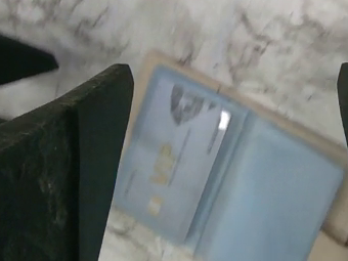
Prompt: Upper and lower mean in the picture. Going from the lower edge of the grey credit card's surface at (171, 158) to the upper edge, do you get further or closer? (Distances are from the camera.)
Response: closer

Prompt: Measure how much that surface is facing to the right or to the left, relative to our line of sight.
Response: to the left by 35°

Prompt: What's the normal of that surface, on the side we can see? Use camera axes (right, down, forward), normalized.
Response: [-0.56, 0.13, -0.82]

